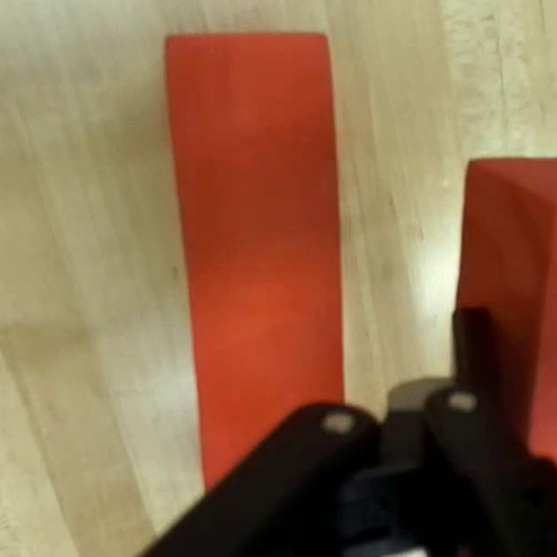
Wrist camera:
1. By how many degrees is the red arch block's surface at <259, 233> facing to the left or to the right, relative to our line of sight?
right by 1 deg
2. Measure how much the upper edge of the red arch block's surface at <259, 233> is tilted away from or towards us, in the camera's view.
towards by 14 deg
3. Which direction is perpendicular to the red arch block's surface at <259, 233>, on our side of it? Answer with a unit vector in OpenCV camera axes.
x=0.04, y=0.29, z=-0.95
